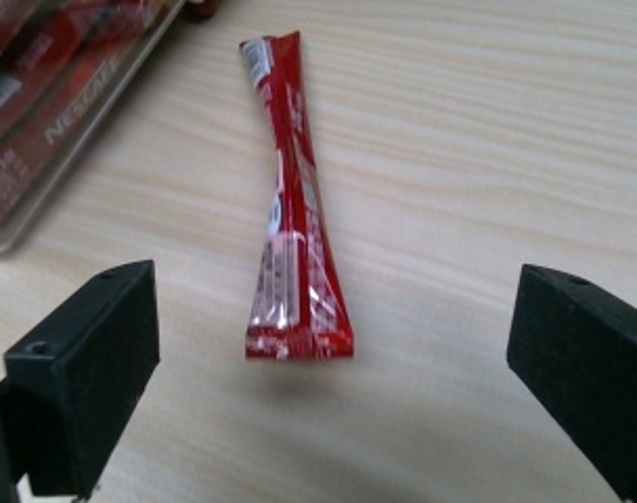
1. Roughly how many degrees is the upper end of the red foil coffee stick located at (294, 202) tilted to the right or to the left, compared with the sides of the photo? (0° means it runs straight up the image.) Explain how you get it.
Ends: upper (278, 34); lower (309, 359)
Result: 5° left
